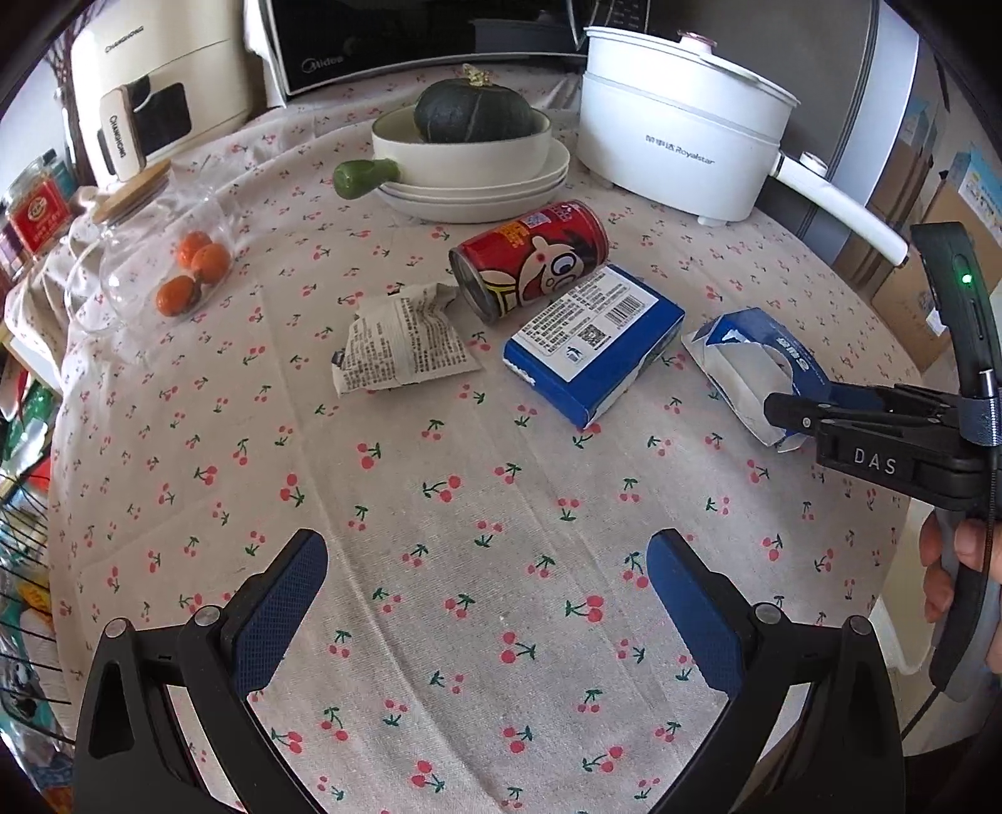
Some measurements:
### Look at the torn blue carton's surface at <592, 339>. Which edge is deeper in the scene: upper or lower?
The upper edge.

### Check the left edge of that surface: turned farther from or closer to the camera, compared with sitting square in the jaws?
Farther from the camera.

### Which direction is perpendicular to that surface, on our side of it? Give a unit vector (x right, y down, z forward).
x=-0.10, y=-0.46, z=-0.88

